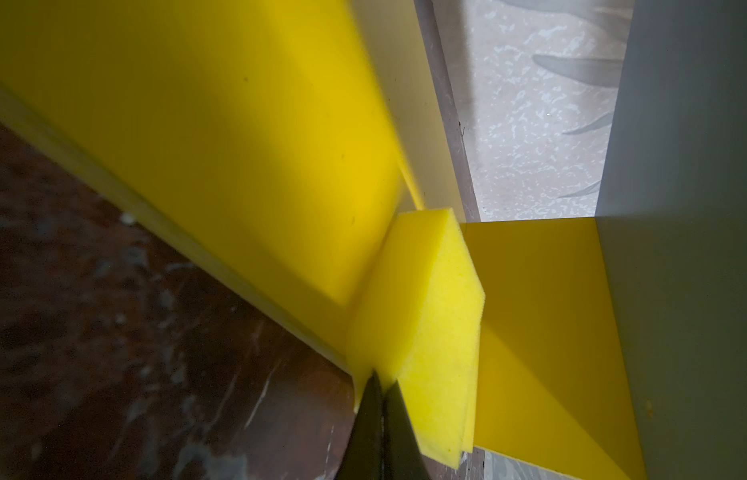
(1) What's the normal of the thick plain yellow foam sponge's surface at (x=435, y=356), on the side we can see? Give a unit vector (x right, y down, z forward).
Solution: [0.73, -0.09, -0.68]
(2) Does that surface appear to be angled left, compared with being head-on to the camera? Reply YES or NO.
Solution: NO
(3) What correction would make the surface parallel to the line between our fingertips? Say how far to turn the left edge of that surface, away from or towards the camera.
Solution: Turn it 48 deg away from the camera
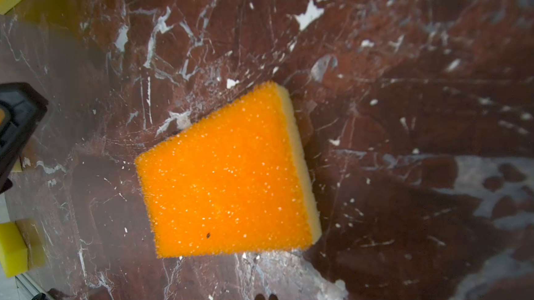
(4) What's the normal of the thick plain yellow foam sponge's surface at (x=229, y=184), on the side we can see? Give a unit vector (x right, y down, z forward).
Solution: [-0.48, 0.00, -0.88]
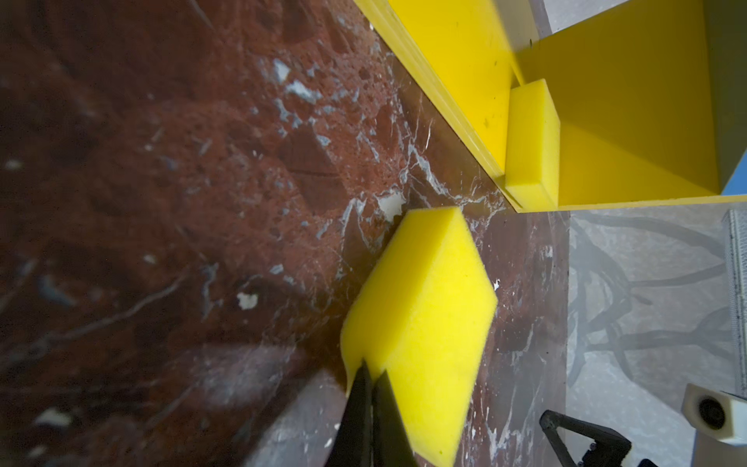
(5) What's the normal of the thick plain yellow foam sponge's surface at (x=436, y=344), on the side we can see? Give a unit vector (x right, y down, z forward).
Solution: [0.69, -0.04, -0.73]
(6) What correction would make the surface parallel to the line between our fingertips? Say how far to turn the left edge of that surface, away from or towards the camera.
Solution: Turn it 42 deg away from the camera
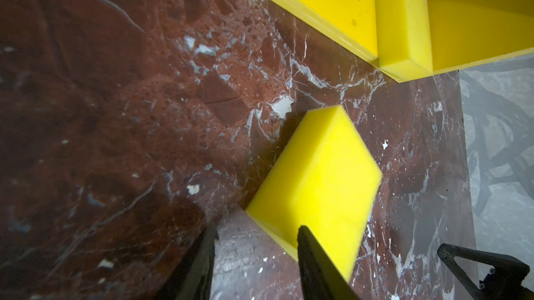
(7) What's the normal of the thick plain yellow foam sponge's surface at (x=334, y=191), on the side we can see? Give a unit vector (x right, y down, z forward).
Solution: [0.58, -0.02, -0.81]
